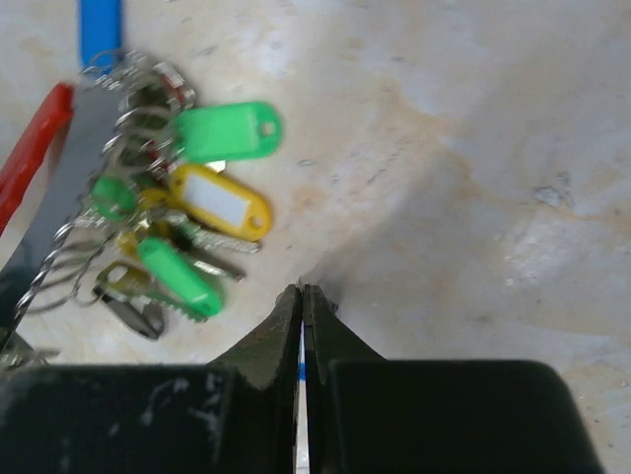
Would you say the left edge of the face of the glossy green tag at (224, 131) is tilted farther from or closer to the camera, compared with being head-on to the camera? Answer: farther from the camera
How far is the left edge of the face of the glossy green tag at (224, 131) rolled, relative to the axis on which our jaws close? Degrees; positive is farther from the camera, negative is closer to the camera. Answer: 16
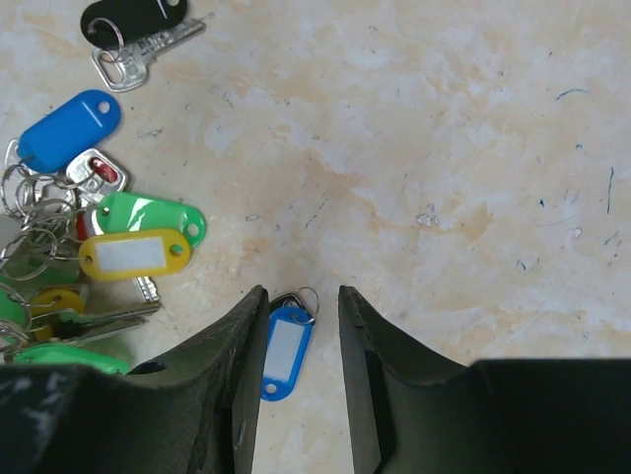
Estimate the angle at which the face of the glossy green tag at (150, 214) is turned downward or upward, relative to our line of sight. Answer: 5 deg downward
